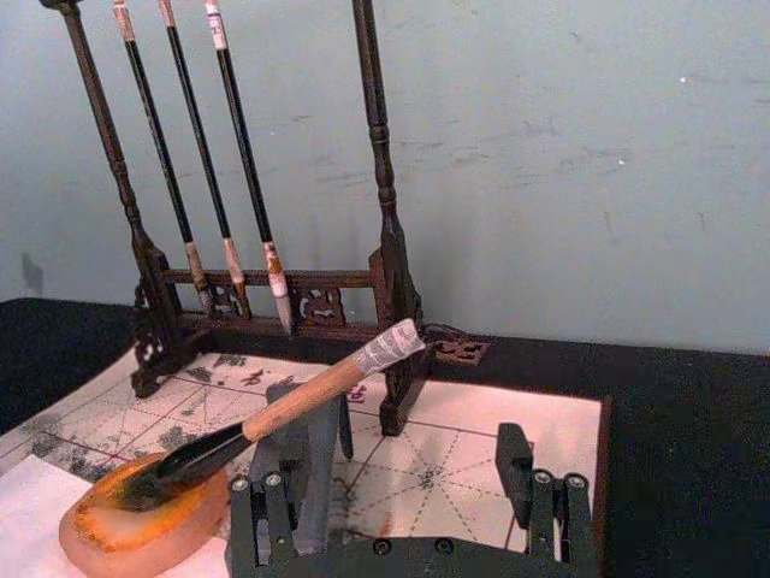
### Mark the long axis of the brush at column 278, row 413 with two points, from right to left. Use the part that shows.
column 418, row 330 and column 106, row 516

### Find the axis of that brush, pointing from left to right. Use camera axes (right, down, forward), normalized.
x=0.80, y=-0.52, z=-0.30

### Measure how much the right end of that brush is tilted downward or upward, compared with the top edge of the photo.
up by 31°

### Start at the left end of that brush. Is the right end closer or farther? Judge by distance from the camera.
closer

